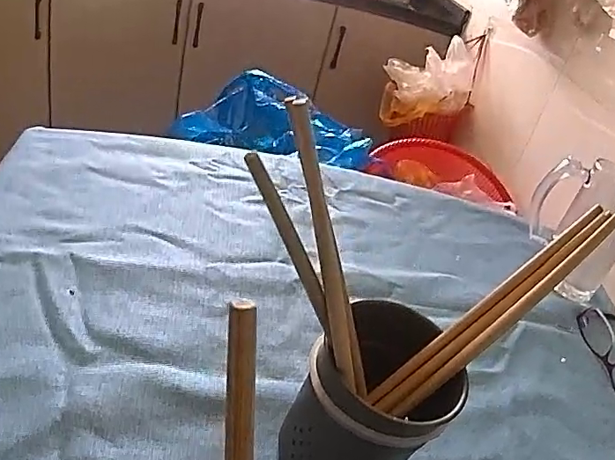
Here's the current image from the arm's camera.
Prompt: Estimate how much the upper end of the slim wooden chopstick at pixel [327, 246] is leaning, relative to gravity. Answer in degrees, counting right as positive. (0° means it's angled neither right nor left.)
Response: -28

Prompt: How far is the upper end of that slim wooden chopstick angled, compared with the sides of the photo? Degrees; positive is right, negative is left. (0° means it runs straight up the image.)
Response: -11

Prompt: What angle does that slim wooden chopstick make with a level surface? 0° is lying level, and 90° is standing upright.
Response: 62°

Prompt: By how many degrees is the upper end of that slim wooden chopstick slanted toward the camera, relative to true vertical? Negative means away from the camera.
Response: -6

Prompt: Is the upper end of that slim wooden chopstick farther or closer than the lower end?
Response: closer

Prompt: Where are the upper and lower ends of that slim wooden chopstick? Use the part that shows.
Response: [295, 96] and [352, 398]

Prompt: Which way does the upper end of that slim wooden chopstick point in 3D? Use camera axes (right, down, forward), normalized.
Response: x=-0.18, y=-0.91, z=-0.38

